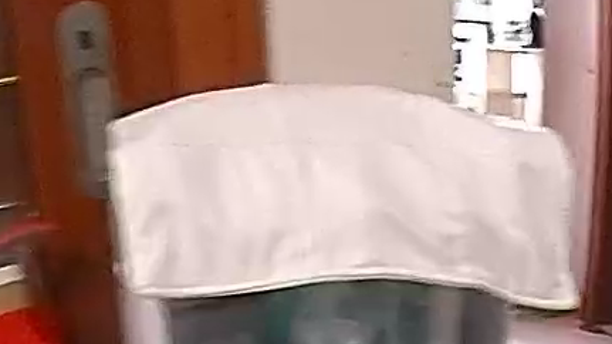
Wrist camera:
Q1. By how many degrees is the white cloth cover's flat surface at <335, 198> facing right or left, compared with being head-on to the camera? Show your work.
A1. Normal (right, down, forward): [0.25, -0.44, -0.86]
Result: 18 degrees right

